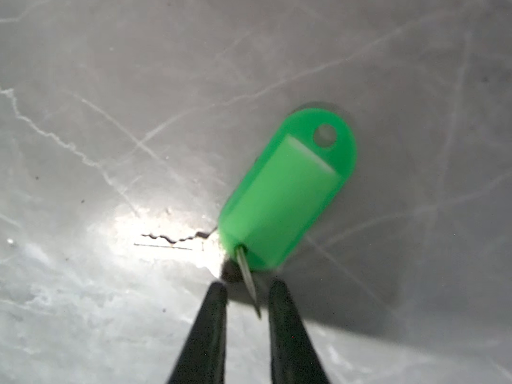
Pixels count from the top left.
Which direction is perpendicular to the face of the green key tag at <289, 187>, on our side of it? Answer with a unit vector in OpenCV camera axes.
(-0.10, 0.38, -0.92)
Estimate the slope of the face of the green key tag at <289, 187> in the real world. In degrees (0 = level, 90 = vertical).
3 degrees
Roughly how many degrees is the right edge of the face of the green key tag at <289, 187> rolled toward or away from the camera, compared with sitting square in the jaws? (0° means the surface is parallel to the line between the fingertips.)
8 degrees toward
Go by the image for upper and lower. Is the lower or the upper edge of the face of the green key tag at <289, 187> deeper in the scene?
lower
